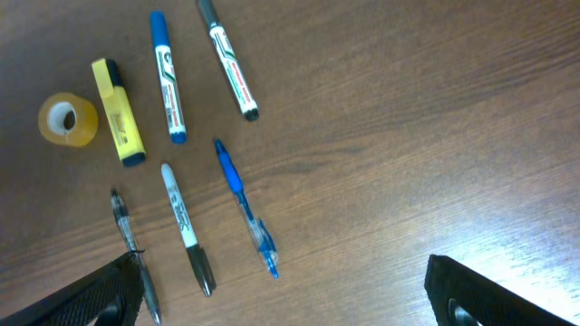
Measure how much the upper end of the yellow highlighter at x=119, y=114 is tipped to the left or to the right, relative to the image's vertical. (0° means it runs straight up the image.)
18 degrees left
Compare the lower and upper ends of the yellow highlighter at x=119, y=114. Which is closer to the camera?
lower
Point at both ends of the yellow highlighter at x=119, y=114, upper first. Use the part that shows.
x=101, y=59 and x=136, y=165
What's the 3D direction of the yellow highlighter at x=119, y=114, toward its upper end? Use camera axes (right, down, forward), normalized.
(-0.36, -0.93, 0.08)
